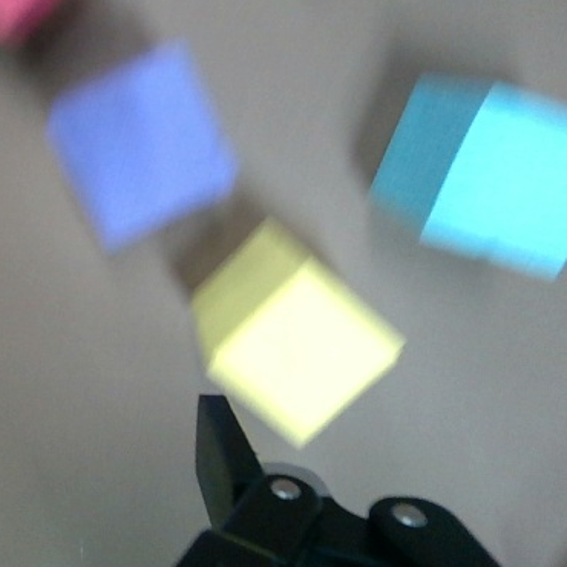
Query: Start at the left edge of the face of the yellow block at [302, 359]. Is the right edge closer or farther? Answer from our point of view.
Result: farther
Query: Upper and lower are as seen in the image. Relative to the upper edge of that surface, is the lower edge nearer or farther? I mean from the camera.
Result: farther
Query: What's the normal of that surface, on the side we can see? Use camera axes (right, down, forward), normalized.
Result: x=0.26, y=0.38, z=-0.89
